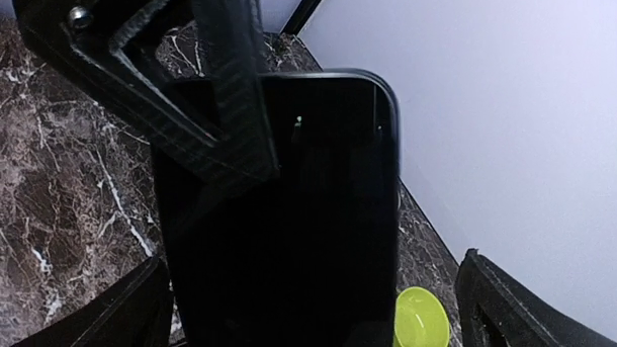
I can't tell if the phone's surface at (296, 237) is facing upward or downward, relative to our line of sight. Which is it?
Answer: Down.
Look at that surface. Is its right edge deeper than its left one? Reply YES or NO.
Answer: NO
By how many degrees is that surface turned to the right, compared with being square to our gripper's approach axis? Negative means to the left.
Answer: -6
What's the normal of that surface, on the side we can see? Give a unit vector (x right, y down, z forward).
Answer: (-0.12, 0.21, -0.97)
